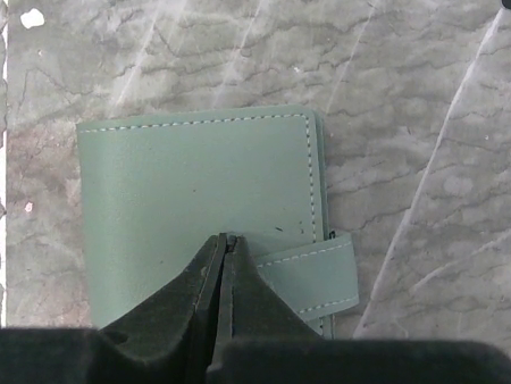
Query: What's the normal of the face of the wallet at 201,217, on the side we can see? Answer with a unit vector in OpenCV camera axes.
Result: [0.04, 0.11, -0.99]
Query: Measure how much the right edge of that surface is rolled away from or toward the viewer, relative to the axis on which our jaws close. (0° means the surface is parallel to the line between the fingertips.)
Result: Away from the viewer by 1 deg.
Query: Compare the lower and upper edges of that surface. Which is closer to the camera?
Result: The upper edge.
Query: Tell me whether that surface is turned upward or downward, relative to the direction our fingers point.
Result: Upward.
